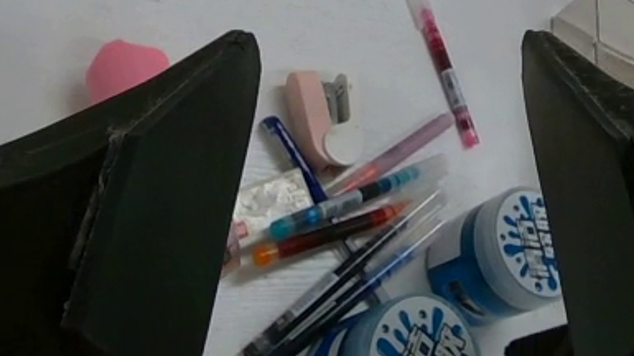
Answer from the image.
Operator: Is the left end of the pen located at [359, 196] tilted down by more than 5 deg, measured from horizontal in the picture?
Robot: Yes
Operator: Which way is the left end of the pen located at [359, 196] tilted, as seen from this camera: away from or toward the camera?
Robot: Toward
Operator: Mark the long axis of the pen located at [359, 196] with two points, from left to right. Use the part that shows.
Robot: [269, 235] and [445, 159]
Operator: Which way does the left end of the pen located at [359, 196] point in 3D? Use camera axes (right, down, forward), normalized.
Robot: [-0.73, 0.25, -0.64]
